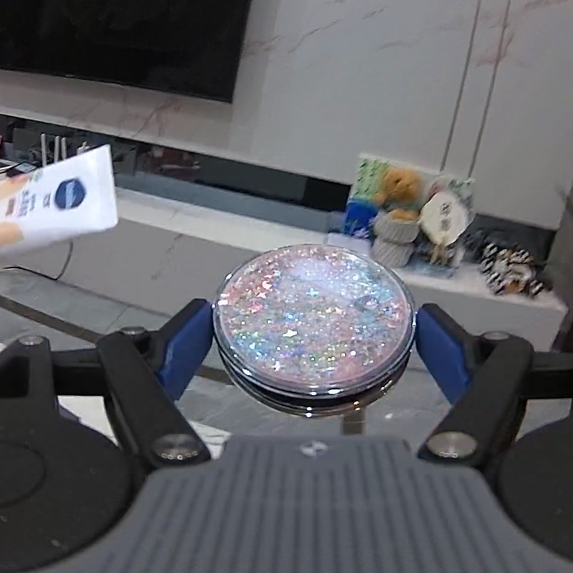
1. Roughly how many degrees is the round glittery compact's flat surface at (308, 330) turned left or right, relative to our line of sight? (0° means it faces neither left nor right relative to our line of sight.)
left by 2°
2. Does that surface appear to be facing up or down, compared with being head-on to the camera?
up
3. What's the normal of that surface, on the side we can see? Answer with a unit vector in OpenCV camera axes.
[-0.06, -0.63, -0.78]
